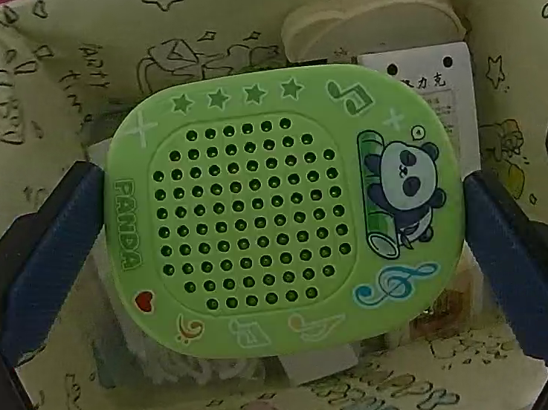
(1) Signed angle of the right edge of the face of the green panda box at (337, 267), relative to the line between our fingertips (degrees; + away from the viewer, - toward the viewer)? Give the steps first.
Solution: Normal (right, down, forward): [-0.03, -0.05, -1.00]
Line between the fingertips: [1.00, 0.00, 0.00]
Result: -1
